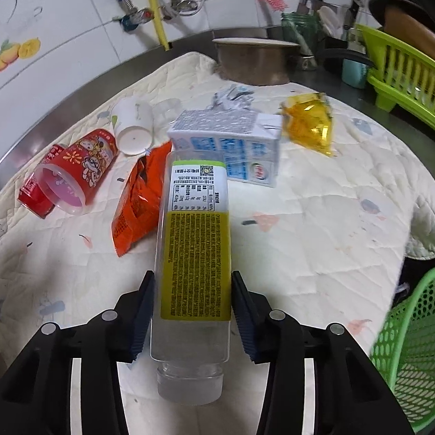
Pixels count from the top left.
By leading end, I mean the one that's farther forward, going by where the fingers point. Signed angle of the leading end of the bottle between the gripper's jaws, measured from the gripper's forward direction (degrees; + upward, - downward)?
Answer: 54
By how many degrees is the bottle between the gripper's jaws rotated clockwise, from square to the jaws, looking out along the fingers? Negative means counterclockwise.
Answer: 1
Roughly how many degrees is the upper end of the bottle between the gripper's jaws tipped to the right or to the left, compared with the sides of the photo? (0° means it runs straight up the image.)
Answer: 1 deg right
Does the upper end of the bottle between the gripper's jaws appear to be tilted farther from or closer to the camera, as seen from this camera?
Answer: farther
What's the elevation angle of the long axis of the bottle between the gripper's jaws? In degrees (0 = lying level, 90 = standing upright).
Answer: 11 deg
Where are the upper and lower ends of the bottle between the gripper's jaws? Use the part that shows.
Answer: (194,151) and (189,404)
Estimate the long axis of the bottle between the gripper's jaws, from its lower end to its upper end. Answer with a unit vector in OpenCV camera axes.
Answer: [-0.03, -0.92, 0.39]
